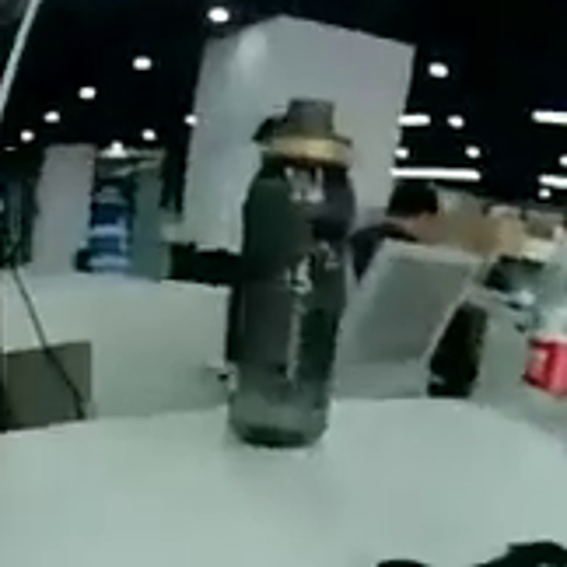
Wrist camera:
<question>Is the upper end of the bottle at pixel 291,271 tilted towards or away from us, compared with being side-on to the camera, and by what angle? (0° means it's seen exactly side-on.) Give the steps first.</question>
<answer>Ends: upper 310,100; lower 277,446
Axis, lower to upper (right, down, forward): [0.07, -1.00, -0.02]
Result: 0°</answer>
